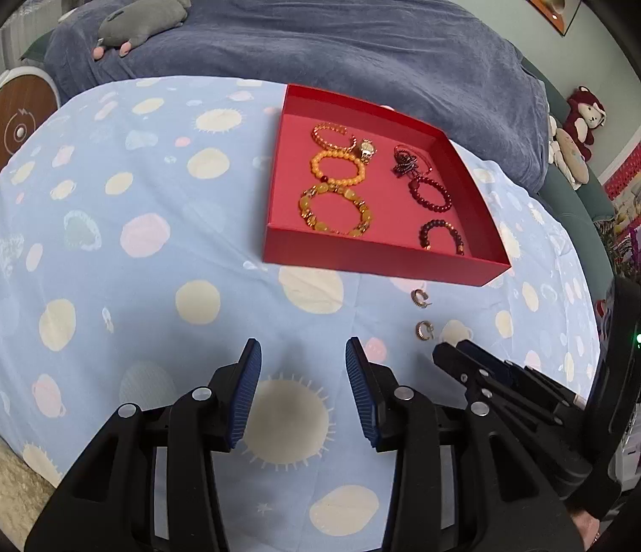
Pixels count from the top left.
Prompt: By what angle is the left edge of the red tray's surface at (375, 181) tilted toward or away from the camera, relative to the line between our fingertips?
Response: Toward by 11°

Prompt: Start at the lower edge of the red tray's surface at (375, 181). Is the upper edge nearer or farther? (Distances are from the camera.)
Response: Farther

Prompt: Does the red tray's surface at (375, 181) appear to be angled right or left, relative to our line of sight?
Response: Right

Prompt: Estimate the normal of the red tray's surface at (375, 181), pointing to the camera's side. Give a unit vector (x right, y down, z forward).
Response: [0.27, -0.43, -0.86]

